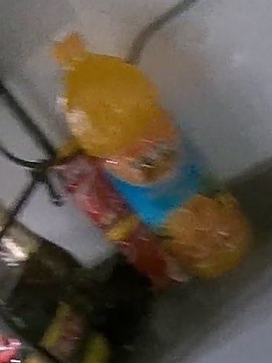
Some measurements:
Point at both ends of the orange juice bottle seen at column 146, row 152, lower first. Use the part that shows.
column 234, row 267 and column 66, row 35
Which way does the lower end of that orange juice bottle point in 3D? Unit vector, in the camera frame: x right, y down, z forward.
x=0.63, y=0.75, z=0.20
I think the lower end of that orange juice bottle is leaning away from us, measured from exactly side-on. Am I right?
Yes.
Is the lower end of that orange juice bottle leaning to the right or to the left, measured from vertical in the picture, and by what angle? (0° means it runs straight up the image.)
36° right.
